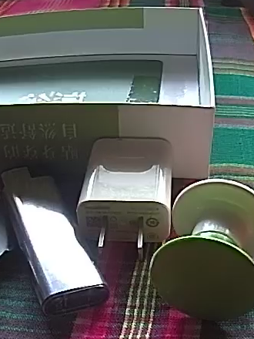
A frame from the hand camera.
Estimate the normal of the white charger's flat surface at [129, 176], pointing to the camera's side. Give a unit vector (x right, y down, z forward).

x=-0.02, y=-0.81, z=-0.58

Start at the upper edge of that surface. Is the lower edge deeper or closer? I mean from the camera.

closer

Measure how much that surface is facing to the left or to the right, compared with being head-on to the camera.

left by 1°

